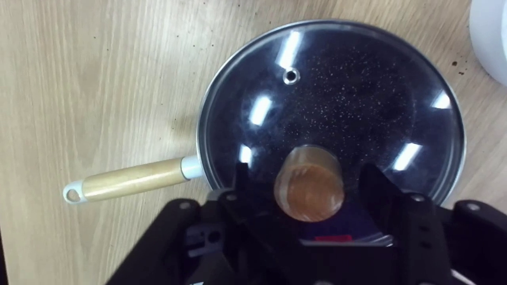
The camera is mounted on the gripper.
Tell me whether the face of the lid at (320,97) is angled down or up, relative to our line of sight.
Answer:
Down
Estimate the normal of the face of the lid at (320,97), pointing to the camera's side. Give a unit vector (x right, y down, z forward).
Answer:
(-0.19, 0.37, -0.91)
